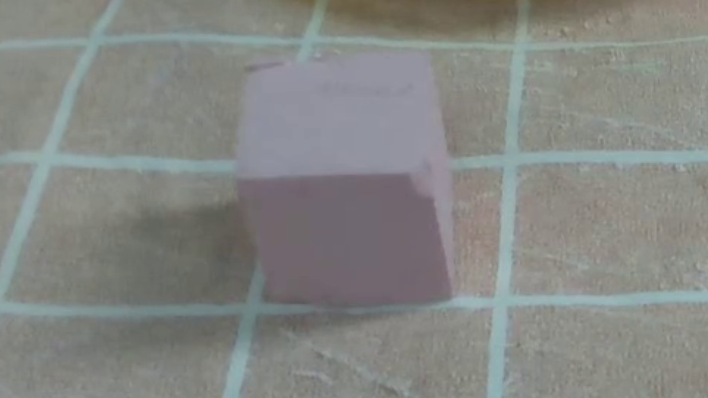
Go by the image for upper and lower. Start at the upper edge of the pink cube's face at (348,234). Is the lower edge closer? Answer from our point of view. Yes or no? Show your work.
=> Normal (right, down, forward): x=-0.09, y=0.68, z=-0.73
Result: No.
